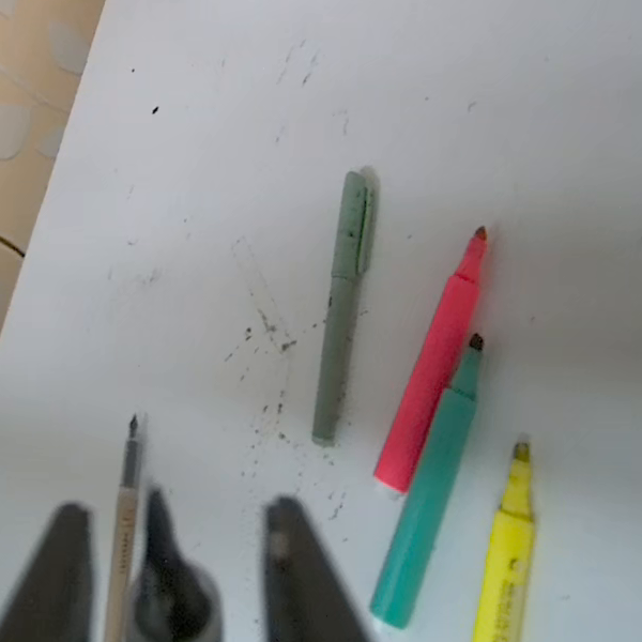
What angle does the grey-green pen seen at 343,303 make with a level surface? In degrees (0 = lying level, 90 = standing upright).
2°.
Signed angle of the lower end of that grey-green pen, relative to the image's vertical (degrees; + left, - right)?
8
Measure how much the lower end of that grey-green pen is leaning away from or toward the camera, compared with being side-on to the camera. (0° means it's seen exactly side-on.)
Toward by 10°.
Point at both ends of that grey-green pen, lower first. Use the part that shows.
322,445 and 363,170
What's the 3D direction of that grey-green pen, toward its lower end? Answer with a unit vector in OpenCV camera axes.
(-0.19, 0.97, -0.15)
